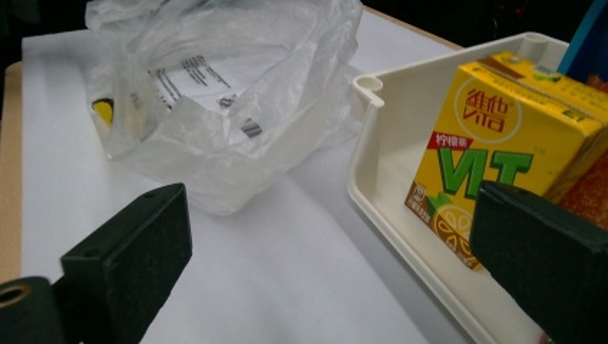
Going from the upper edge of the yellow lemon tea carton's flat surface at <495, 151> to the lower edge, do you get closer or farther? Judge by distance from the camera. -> farther
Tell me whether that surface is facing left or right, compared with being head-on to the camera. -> left
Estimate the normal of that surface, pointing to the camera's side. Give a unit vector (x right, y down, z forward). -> x=-0.86, y=0.34, z=-0.39
